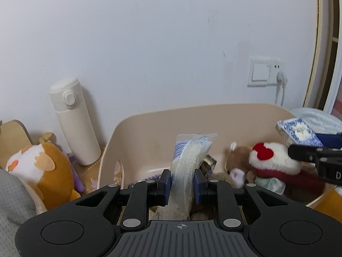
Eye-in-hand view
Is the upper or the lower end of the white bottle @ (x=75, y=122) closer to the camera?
The upper end
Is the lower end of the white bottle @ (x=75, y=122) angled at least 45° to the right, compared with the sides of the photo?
No
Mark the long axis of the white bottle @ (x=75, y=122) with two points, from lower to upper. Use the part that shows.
(x=93, y=162) and (x=62, y=80)
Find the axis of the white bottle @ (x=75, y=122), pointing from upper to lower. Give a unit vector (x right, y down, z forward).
[0.05, 0.81, 0.58]
